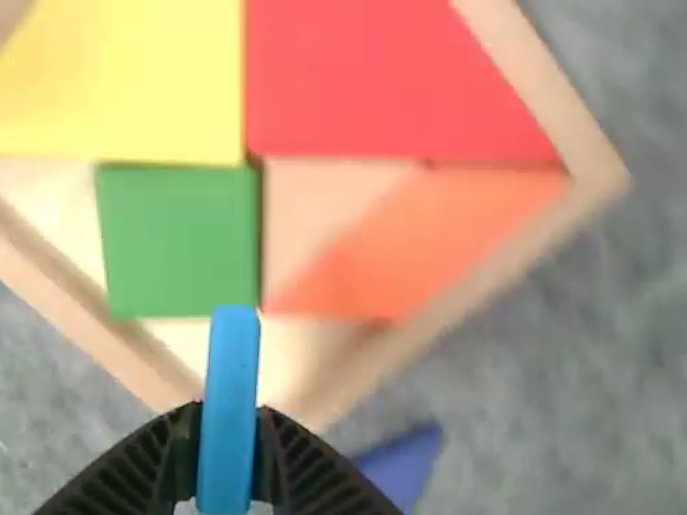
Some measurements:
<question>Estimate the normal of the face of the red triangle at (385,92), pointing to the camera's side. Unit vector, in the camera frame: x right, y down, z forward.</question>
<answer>[0.14, 0.29, -0.94]</answer>
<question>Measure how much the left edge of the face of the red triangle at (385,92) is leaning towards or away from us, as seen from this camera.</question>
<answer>12° towards us</answer>
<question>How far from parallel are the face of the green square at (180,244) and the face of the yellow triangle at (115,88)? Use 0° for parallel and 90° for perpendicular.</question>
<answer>2°</answer>
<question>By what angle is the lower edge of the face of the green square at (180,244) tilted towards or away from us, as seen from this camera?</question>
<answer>14° away from us</answer>
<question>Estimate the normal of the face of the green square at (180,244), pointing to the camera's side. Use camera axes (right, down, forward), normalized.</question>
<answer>[0.11, 0.26, -0.96]</answer>
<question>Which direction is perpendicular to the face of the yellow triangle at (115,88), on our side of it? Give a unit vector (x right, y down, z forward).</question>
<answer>[0.12, 0.29, -0.95]</answer>
